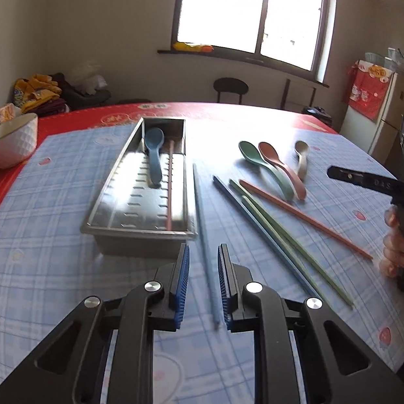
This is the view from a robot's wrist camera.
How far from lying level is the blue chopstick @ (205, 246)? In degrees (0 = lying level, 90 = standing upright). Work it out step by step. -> Ends: lower (218, 328); upper (193, 163)
Axis, upper to lower (right, down, forward): (0.11, 0.66, -0.74)
Up: (0.11, -0.75, -0.66)
Result: 0 degrees
